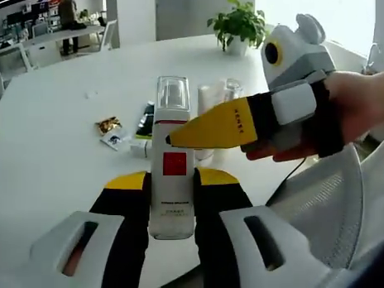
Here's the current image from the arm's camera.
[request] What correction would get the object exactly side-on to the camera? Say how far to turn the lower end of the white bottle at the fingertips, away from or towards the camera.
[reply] Turn it away from the camera by 10°.
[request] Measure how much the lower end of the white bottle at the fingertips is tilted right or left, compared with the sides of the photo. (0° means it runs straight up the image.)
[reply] Right by 1°.
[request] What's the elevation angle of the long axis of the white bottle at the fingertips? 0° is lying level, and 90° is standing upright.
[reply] 31°.
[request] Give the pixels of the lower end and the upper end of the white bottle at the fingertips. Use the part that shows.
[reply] (171, 239) and (169, 76)
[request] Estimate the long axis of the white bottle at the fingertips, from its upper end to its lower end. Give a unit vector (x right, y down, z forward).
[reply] (0.06, 0.97, -0.22)
